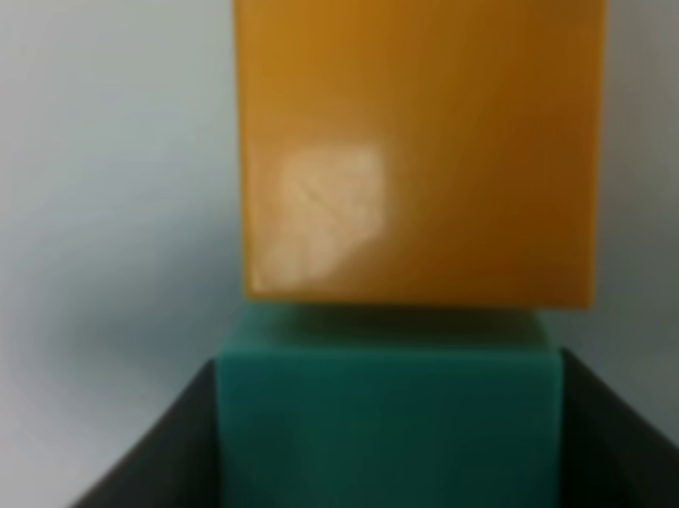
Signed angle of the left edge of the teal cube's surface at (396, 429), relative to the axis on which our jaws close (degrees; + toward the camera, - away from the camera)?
-5
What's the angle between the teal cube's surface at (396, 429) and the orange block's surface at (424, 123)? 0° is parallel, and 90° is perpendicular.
2 degrees
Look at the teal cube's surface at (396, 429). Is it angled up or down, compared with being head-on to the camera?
down
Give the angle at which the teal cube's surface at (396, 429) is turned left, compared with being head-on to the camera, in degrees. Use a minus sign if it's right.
2
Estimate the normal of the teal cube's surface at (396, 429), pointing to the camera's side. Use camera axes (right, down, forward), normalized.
[-0.09, 0.20, -0.97]
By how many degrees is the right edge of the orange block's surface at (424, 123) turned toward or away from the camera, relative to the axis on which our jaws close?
7 degrees toward
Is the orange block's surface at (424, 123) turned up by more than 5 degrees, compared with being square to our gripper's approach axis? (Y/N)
Y
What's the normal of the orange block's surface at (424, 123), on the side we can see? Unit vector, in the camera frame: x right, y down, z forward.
[-0.13, 0.21, -0.97]
